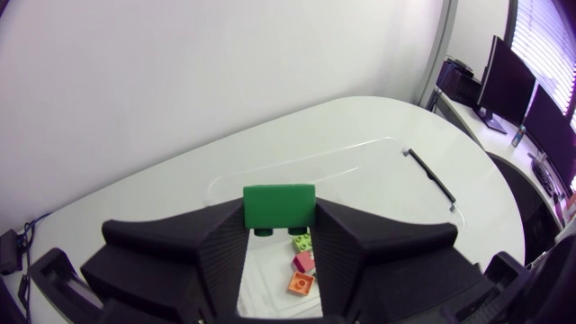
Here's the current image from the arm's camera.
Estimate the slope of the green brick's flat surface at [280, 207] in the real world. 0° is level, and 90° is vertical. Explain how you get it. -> Normal (right, down, forward): x=0.06, y=-0.10, z=-0.99
Up: x=0.08, y=-0.69, z=-0.72
Result: 38°
